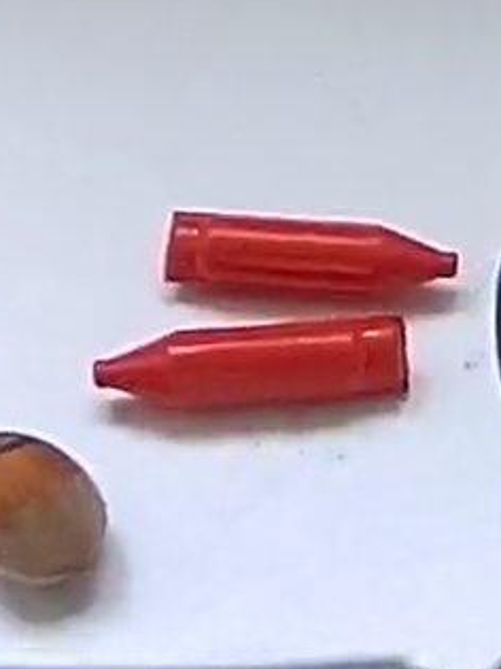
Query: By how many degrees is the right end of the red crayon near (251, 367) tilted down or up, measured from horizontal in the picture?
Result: up by 5°
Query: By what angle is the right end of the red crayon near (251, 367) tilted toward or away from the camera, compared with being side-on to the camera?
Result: toward the camera by 5°
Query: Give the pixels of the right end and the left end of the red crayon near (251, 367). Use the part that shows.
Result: (408, 352) and (94, 378)
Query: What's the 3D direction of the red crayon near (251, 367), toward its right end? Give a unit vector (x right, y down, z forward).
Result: [0.99, -0.08, -0.08]
